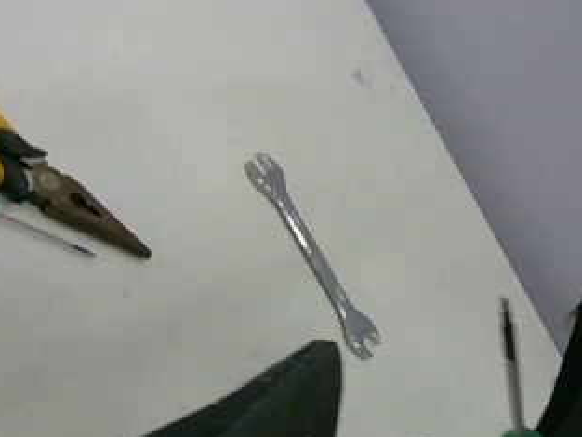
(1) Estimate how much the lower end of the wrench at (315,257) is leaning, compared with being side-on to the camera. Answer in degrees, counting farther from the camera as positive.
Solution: -1
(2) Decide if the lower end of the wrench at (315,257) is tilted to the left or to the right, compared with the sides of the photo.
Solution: right
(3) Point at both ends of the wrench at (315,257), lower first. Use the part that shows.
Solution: (373,355) and (254,155)
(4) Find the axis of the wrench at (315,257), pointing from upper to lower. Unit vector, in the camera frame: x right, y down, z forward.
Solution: (0.49, 0.87, -0.08)
